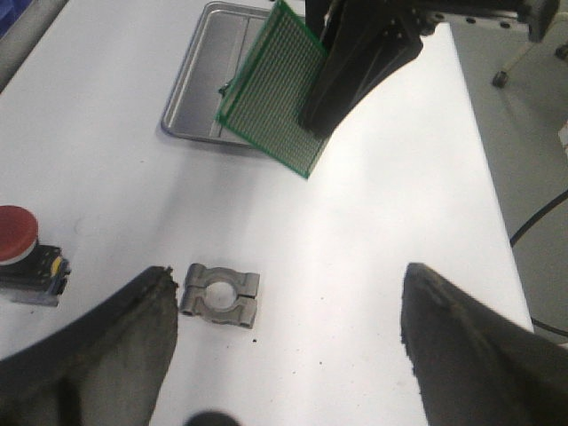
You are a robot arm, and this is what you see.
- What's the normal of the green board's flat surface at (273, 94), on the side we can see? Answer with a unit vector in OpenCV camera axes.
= [0.67, 0.41, -0.62]
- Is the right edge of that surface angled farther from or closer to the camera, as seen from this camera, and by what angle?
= 42° farther from the camera
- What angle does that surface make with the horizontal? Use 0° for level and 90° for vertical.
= 70°
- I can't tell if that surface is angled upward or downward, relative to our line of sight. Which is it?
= downward
